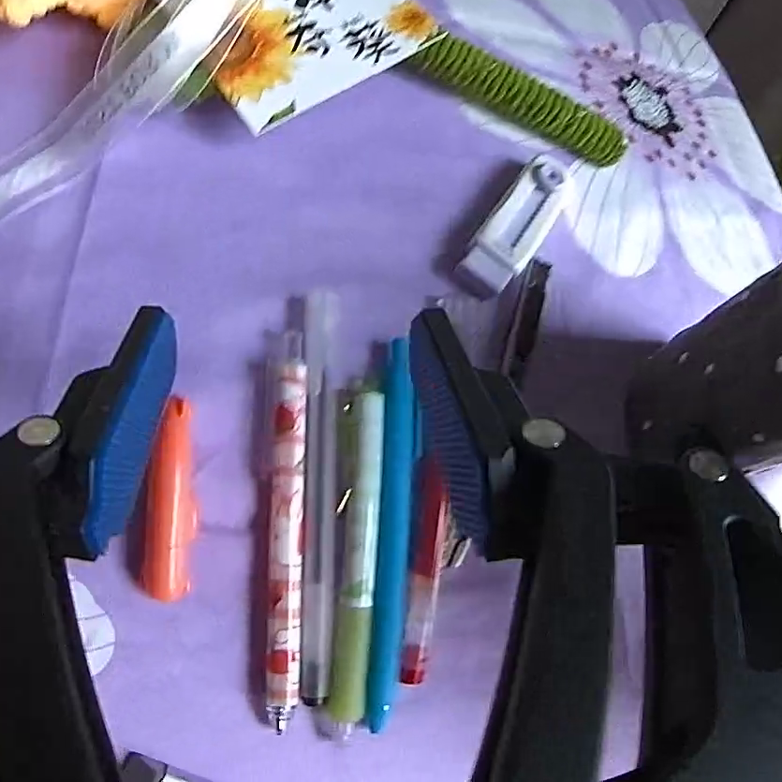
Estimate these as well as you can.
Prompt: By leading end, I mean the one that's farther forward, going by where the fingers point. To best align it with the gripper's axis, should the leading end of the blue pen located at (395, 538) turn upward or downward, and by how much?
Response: turn it 39 degrees down

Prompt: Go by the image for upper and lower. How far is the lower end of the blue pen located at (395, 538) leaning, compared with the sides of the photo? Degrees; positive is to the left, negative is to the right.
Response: 4

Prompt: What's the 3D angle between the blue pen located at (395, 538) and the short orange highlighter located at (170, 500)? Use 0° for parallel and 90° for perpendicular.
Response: 5 degrees

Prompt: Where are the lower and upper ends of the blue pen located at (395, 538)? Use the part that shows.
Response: (376, 733) and (404, 337)

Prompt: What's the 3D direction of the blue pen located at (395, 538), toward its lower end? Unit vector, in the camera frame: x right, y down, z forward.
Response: [-0.03, 0.97, -0.25]

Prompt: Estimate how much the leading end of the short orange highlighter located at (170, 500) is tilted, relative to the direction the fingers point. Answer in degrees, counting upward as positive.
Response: 41

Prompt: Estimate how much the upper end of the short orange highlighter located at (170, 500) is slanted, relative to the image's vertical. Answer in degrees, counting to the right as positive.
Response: 3

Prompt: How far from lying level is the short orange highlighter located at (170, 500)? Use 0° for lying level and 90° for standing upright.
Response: 2 degrees

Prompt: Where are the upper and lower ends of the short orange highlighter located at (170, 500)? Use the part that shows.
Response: (177, 395) and (166, 603)

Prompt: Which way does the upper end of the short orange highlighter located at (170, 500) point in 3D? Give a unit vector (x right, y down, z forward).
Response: [-0.04, -0.98, 0.20]

